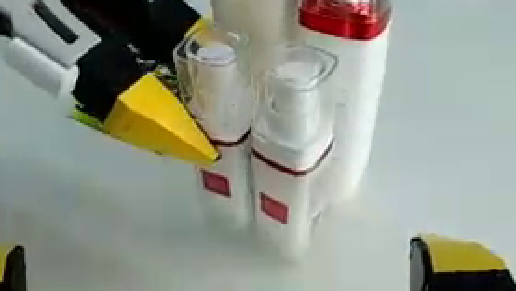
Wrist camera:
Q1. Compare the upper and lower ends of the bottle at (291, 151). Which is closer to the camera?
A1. The upper end

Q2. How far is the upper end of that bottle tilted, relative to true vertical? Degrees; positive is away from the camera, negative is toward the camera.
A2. 8

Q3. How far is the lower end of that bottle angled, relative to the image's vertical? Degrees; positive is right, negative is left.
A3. -5

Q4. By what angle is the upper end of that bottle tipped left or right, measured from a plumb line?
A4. Right by 3 degrees

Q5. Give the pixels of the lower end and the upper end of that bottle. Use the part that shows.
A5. (280, 257) and (299, 43)

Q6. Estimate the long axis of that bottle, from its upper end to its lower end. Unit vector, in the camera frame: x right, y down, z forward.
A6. x=-0.02, y=0.79, z=0.61

